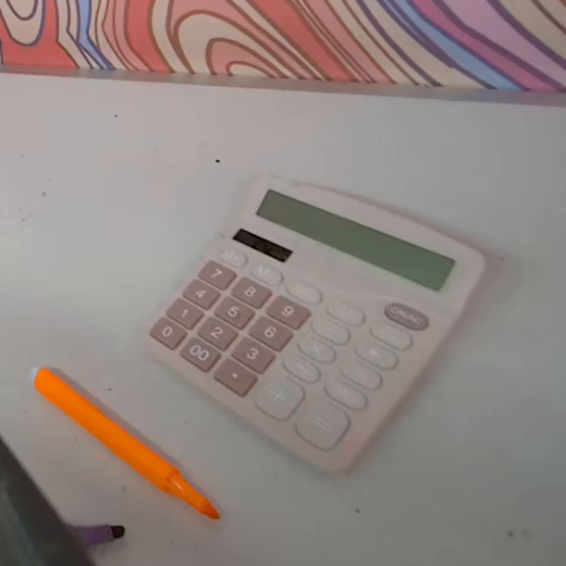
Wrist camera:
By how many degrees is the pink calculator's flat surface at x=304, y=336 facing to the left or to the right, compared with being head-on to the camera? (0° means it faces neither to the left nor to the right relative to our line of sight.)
4 degrees left
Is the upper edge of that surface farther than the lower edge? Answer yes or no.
yes
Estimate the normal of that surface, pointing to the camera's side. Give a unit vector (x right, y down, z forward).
x=-0.08, y=-0.55, z=-0.83
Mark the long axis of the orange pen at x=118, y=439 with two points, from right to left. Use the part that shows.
x=218, y=519 and x=33, y=372
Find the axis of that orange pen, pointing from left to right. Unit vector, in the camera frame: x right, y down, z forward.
x=0.87, y=0.39, z=-0.28
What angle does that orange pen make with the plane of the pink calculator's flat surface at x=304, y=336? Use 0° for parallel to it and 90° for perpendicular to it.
3 degrees
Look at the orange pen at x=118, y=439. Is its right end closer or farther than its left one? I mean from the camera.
closer
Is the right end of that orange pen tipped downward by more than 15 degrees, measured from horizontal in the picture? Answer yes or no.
yes
